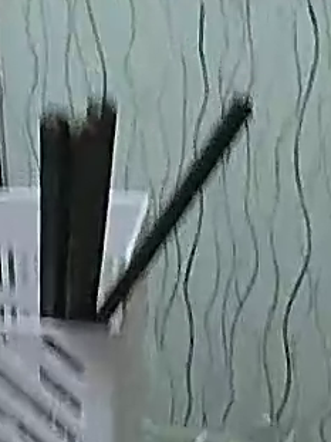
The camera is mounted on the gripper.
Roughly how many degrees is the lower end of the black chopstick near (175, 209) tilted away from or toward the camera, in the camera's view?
31° away from the camera
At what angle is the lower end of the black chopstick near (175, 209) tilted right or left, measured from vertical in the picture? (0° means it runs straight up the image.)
34° left
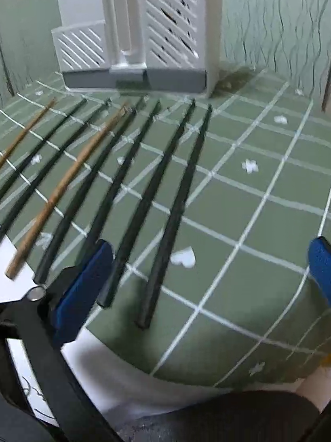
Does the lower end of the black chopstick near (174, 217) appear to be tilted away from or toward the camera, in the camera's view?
toward the camera
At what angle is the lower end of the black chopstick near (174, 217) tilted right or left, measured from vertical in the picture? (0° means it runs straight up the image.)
17° left
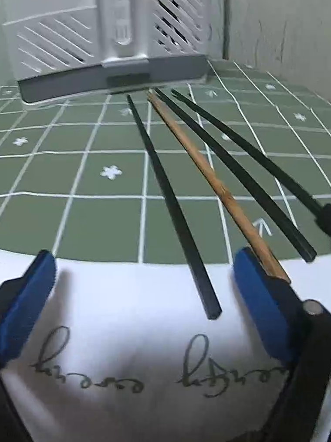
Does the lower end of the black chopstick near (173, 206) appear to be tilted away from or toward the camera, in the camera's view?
toward the camera
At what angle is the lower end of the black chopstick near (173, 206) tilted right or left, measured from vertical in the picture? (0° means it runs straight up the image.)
22° right
